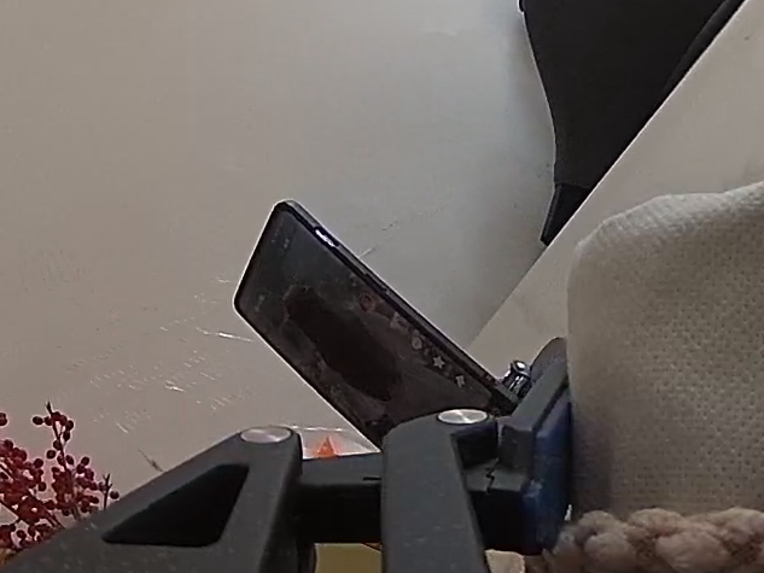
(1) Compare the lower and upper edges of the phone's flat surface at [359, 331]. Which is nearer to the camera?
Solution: Upper.
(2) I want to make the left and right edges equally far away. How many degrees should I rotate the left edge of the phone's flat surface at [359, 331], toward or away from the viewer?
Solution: Turn it toward the viewer by 36°.
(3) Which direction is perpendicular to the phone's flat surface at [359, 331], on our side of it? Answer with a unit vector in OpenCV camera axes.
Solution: (-0.55, 0.21, -0.81)
